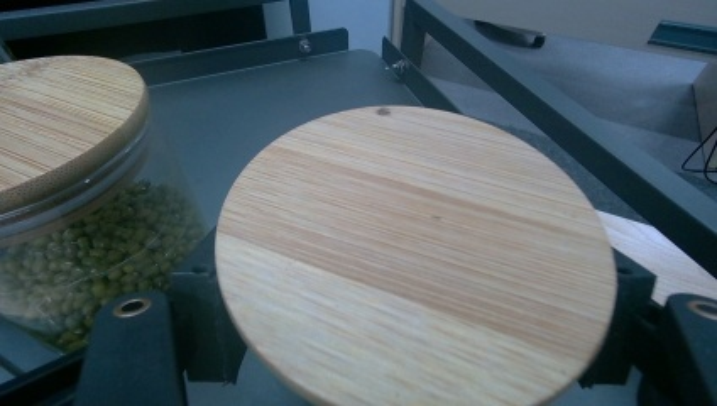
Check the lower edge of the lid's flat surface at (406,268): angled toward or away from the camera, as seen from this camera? toward
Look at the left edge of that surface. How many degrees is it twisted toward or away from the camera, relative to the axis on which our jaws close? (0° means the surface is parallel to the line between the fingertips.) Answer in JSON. {"direction": "none", "degrees": 0}
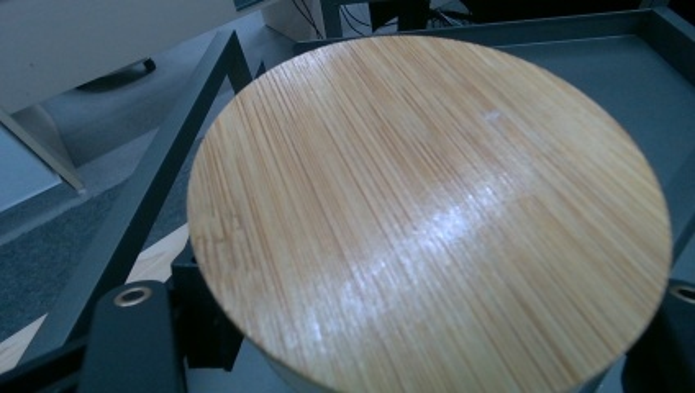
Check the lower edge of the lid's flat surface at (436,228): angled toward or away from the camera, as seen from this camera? toward
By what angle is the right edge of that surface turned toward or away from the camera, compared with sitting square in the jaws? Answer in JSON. {"direction": "toward", "degrees": 4}
